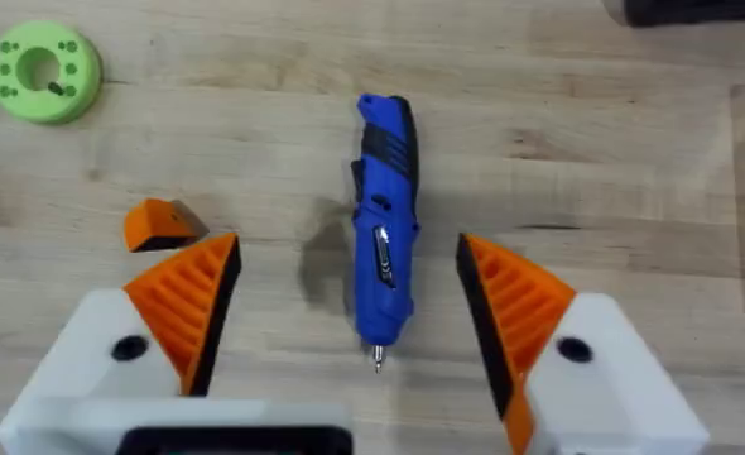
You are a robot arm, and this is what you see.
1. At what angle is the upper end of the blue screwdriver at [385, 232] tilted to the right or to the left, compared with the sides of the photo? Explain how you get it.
Ends: upper [392, 94]; lower [377, 372]
Result: 3° to the right
